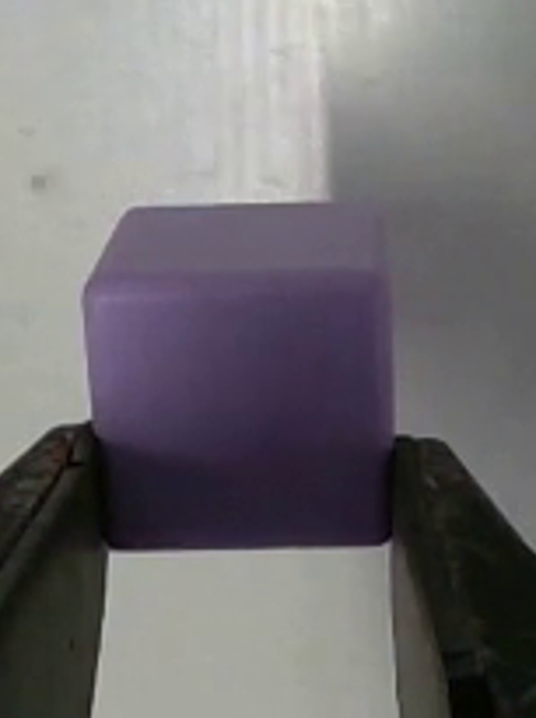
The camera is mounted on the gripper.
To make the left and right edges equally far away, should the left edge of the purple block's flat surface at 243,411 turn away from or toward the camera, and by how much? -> Turn it 8 degrees toward the camera
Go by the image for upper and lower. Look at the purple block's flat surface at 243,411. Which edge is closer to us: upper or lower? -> Upper
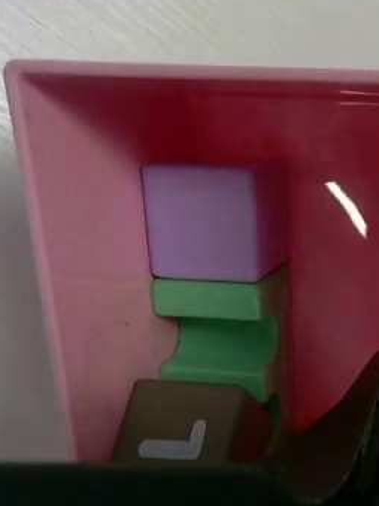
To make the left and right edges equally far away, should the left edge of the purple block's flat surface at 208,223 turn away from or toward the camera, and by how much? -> Turn it 17 degrees toward the camera
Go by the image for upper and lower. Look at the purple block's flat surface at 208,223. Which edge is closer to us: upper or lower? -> Upper
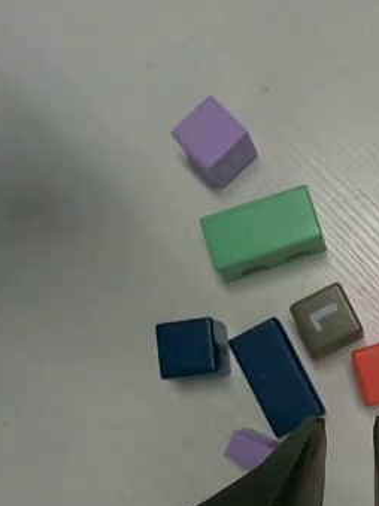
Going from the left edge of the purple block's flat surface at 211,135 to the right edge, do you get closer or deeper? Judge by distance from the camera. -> Closer
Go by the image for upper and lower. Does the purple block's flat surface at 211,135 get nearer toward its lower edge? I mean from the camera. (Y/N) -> Y
